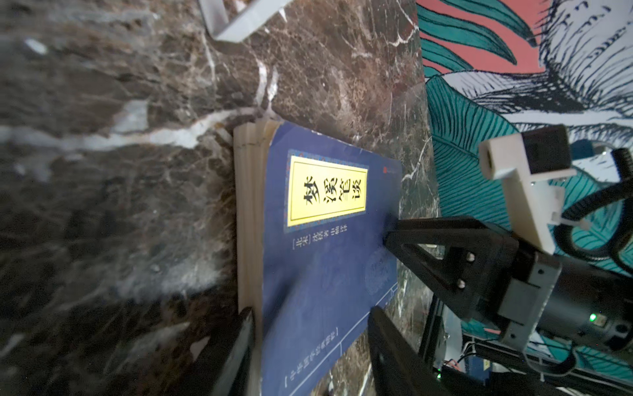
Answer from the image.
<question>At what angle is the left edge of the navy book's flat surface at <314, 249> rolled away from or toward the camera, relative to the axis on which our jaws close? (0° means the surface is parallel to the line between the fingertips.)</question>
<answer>51° toward.</answer>
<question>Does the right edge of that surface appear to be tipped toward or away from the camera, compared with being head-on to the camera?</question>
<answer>Away.</answer>
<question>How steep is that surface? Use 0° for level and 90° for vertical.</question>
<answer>4°.</answer>
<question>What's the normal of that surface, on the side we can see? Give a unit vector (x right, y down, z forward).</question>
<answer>[0.80, 0.05, -0.60]</answer>
